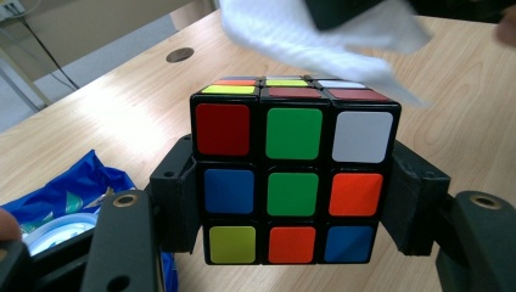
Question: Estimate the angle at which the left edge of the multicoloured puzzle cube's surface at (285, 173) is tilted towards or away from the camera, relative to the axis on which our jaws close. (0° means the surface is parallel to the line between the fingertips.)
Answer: 0 degrees

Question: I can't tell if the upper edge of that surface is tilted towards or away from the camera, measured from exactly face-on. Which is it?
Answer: towards

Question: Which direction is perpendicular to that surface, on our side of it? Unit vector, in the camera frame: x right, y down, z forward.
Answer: x=0.00, y=0.27, z=-0.96

